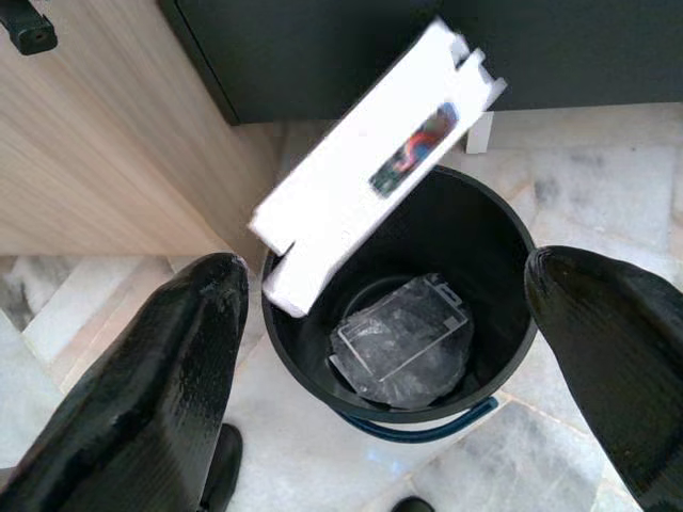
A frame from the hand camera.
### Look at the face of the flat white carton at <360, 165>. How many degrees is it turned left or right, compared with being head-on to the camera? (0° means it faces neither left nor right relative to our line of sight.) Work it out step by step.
Normal (right, down, forward): [0.21, 0.20, -0.96]
Result: 15° right.

